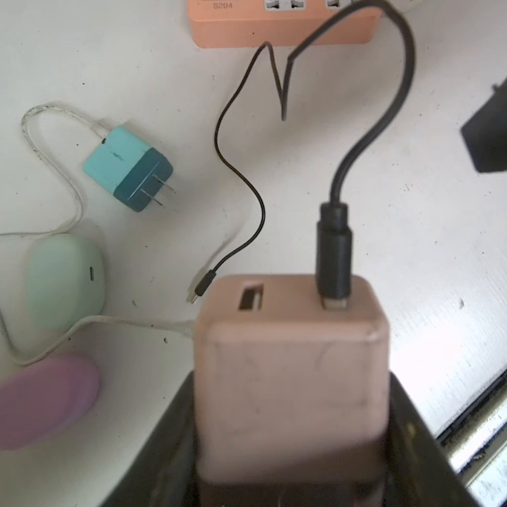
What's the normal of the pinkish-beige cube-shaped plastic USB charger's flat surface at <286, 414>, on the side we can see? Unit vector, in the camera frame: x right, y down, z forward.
(-0.08, 0.27, -0.96)
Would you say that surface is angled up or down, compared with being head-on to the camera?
down
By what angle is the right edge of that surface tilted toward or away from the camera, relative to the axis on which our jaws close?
1° away from the camera
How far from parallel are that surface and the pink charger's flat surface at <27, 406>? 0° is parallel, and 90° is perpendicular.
21°
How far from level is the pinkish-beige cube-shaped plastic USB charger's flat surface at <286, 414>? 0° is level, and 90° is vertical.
22°
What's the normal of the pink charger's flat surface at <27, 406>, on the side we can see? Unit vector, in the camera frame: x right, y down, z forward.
(0.00, -0.08, -1.00)
